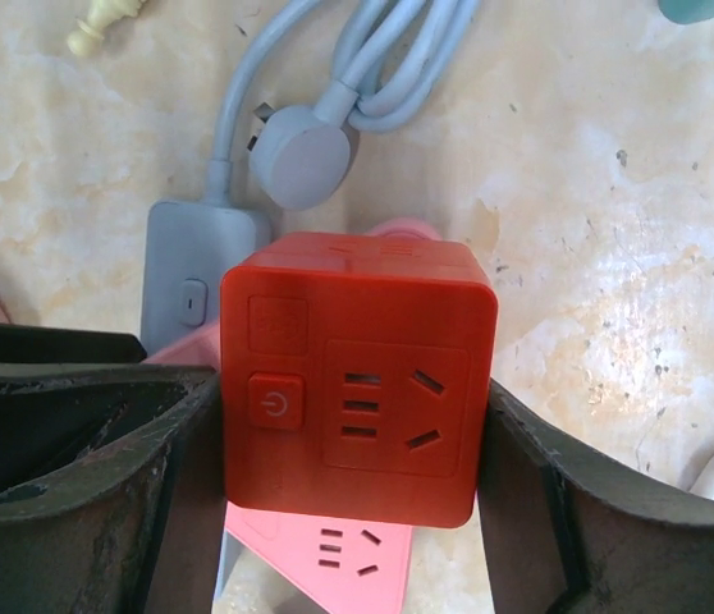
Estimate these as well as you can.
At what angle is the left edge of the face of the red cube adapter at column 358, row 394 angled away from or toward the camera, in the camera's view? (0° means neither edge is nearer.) away from the camera by 5°
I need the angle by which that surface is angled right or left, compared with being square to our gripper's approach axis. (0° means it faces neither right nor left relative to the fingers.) left by 5°
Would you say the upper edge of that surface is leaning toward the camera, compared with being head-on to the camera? yes
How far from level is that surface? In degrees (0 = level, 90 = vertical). 7°
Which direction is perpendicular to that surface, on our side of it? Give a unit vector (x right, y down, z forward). x=-0.09, y=0.21, z=-0.97
